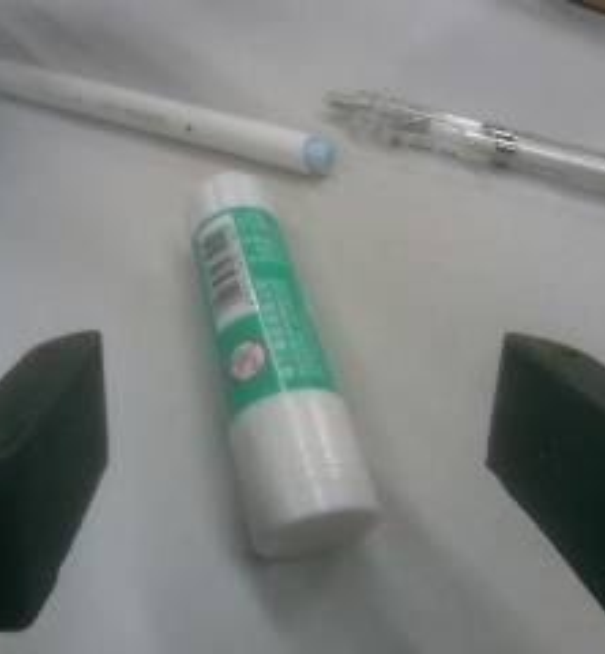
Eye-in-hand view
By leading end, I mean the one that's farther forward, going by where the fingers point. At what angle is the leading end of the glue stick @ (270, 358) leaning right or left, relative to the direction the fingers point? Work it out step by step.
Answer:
Ends: upper (220, 175); lower (323, 549)
Axis, lower to upper (right, down, forward): (-0.25, -0.78, 0.57)
Fingers: (-0.10, -0.31, 0.95)
Result: left by 14 degrees
